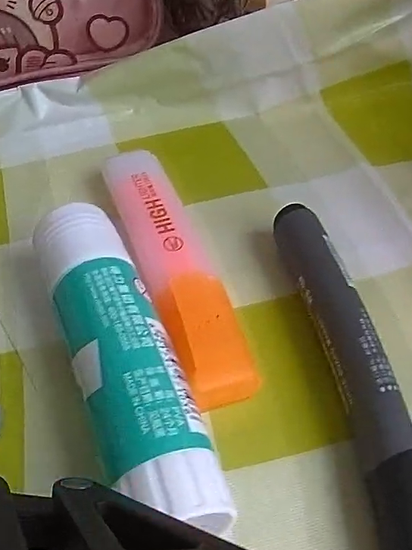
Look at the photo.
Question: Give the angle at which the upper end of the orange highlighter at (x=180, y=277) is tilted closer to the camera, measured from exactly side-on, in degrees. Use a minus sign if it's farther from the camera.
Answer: -45

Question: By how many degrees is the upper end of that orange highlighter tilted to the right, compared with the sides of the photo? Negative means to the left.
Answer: -24

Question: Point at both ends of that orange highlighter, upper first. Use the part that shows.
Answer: (x=118, y=154) and (x=230, y=405)

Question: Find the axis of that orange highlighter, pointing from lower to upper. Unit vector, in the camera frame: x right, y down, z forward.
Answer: [-0.35, -0.67, 0.66]

